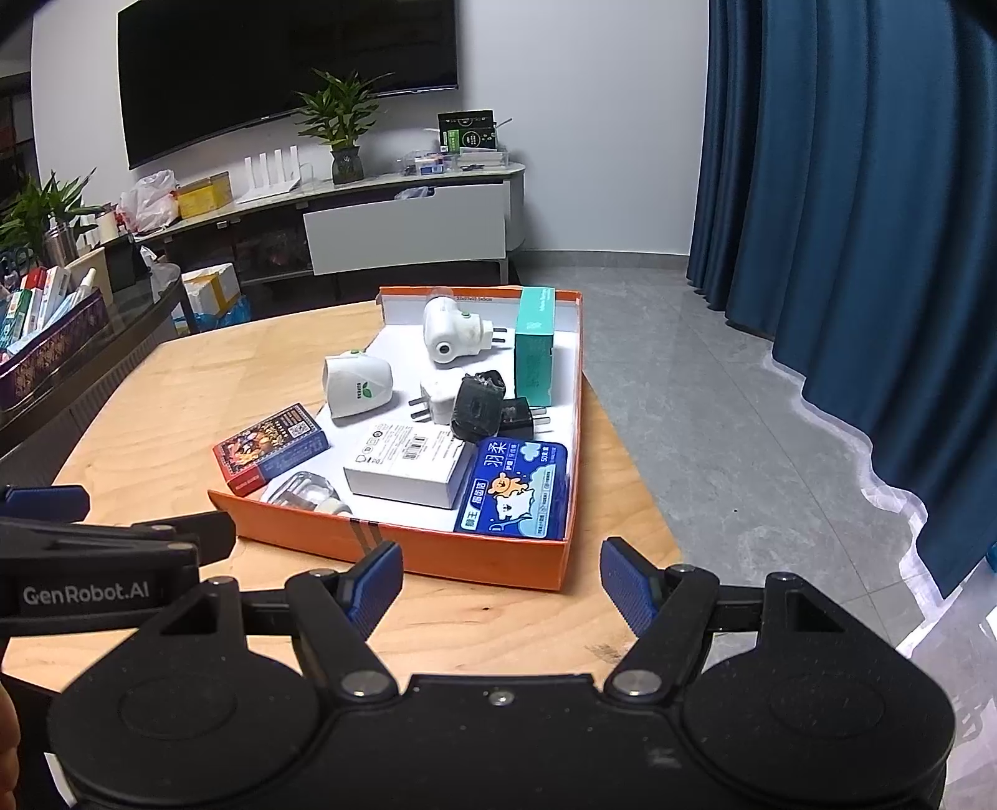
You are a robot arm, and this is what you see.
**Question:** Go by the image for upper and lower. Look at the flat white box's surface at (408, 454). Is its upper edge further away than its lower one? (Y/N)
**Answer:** Y

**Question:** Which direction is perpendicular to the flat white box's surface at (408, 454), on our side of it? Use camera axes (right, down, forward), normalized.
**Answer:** (-0.02, -0.81, -0.59)

